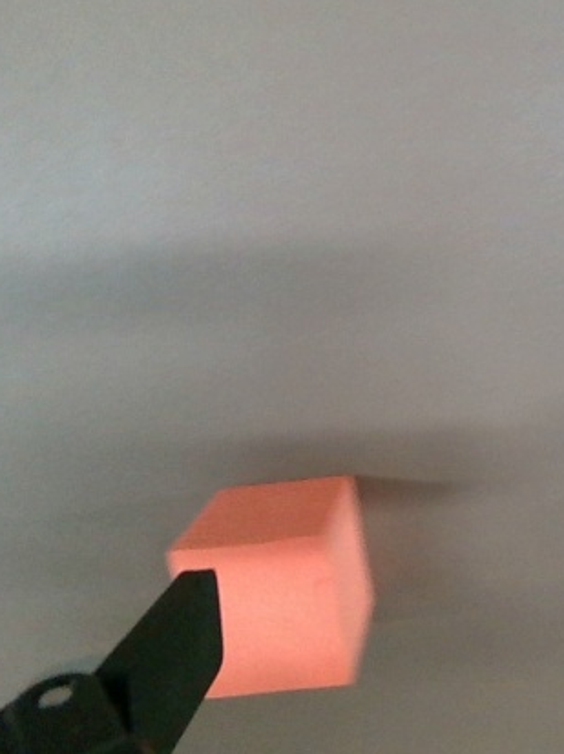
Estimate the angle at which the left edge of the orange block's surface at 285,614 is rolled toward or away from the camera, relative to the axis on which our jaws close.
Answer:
2° toward
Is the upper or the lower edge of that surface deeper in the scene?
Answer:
lower
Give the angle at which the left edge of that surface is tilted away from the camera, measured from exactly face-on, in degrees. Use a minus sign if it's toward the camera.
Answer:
13
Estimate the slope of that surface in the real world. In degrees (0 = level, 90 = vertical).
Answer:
5°
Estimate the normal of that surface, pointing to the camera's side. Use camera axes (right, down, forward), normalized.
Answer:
[-0.22, 0.16, -0.96]
